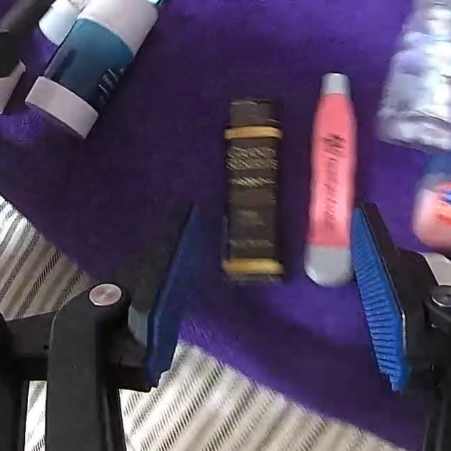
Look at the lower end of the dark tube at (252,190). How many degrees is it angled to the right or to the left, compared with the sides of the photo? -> 0 degrees
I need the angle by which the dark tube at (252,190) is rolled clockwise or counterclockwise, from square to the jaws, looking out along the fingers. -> CCW by 2 degrees
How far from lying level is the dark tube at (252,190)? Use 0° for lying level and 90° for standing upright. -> 1 degree
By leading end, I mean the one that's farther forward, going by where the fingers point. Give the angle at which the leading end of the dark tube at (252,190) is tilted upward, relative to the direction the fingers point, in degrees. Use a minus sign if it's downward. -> 49
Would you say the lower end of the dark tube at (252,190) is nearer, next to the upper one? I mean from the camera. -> Yes
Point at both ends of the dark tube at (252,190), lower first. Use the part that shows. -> (253,281) and (252,99)
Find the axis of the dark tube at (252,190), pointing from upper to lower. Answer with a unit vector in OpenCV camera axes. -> [-0.01, 0.98, -0.18]
